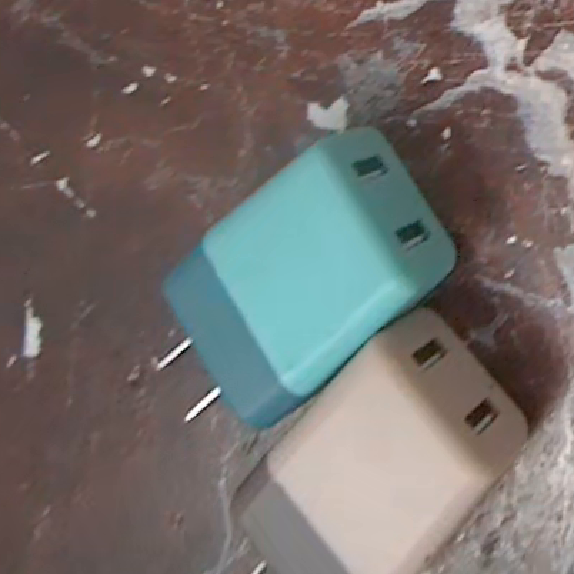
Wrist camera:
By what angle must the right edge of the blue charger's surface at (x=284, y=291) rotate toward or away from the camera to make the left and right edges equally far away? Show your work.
Normal (right, down, forward): (-0.53, 0.21, -0.82)
Result: turn it away from the camera by 33 deg
